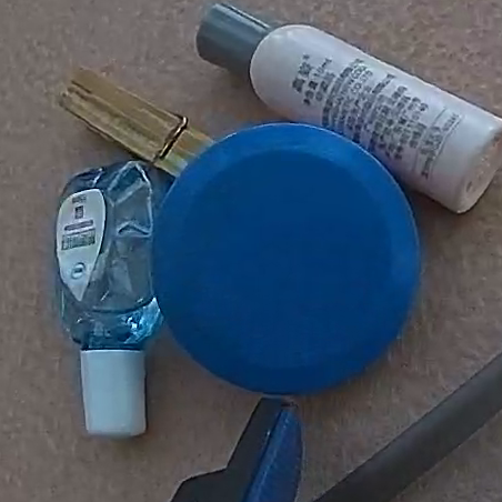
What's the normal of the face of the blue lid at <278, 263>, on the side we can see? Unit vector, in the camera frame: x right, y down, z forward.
x=-0.11, y=0.00, z=-0.99
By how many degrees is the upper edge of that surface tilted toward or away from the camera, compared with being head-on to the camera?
Toward by 1 degree.
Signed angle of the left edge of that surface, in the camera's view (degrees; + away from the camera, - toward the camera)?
4
